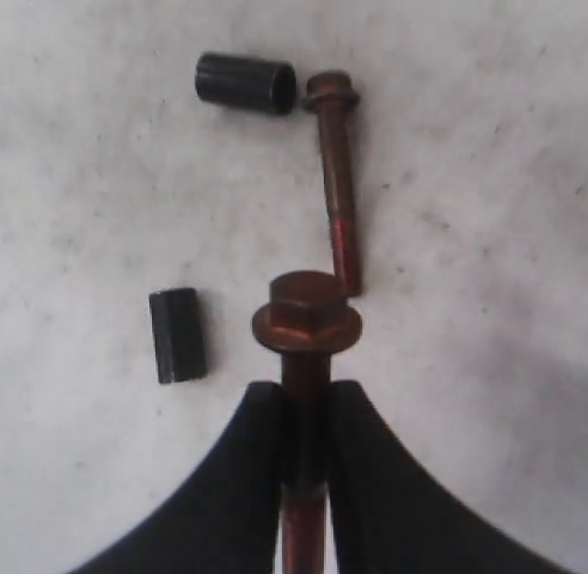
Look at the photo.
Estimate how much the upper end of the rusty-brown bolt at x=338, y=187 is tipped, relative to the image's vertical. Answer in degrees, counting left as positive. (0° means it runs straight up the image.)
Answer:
6
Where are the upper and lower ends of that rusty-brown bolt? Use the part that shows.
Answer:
x=327, y=71 and x=349, y=296
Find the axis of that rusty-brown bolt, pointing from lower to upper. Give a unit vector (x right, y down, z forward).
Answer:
(-0.10, -0.99, -0.06)
